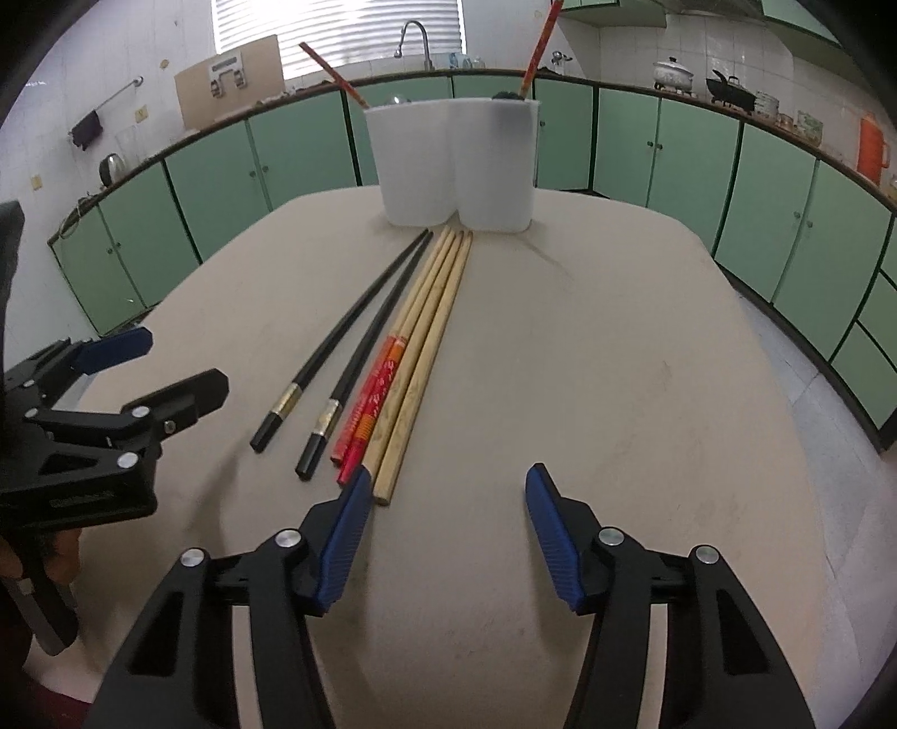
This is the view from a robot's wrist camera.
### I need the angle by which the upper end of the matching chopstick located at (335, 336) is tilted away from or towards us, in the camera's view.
44° away.

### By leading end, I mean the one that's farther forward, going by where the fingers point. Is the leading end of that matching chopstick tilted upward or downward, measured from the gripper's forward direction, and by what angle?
33° up.

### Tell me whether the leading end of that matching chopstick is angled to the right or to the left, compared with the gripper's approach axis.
Right.

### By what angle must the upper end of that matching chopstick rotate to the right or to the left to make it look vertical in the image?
Turn it 38° left.

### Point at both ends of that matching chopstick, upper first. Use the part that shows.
(427, 230) and (253, 450)

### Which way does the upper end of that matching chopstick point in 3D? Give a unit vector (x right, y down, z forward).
[0.30, -0.68, 0.67]

